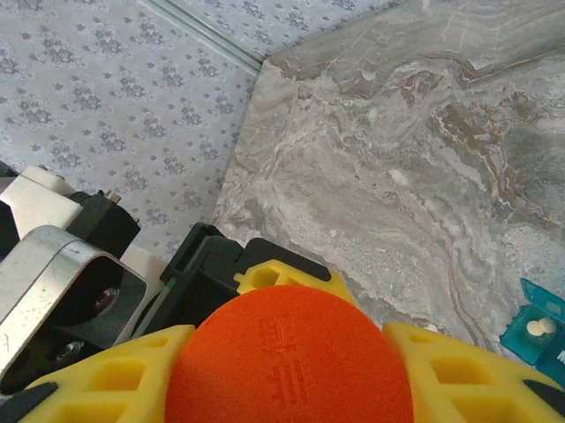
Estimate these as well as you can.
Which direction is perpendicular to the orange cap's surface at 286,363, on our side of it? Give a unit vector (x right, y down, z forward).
(-0.01, -0.59, -0.81)
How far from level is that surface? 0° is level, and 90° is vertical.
49 deg.
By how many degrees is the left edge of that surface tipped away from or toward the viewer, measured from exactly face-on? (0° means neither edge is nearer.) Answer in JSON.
{"direction": "none", "degrees": 0}
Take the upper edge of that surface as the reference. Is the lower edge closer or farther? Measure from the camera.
Closer.
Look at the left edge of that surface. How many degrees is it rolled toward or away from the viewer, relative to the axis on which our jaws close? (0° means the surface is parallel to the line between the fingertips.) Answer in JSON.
{"direction": "none", "degrees": 0}
